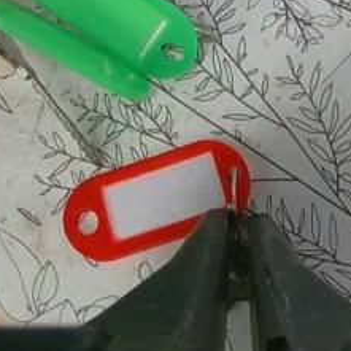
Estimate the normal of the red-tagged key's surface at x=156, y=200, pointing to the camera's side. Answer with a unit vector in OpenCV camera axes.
[-0.18, -0.11, -0.98]
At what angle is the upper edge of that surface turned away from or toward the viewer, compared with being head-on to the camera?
4° away from the viewer
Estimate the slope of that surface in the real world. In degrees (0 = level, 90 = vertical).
2°
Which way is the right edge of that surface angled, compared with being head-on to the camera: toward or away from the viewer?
toward the viewer
